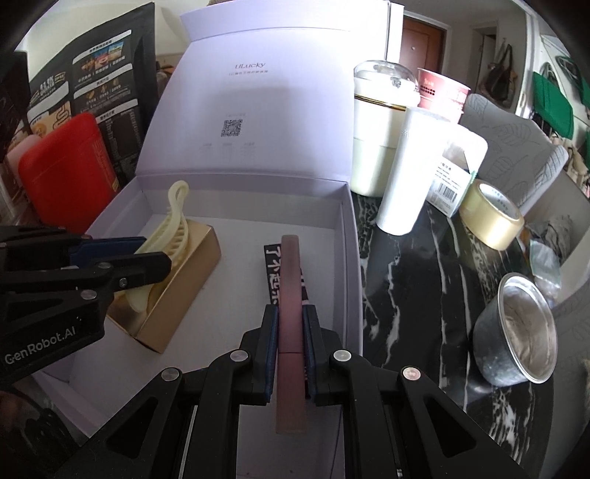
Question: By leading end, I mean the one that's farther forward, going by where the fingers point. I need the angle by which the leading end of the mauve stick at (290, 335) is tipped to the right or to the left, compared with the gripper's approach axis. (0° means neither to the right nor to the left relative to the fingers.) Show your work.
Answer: Ends: upper (289, 235); lower (291, 433)
Axis, lower to upper (right, down, forward): (-0.02, -0.59, 0.81)
Fingers: (-0.02, -0.20, 0.98)
Result: 0°

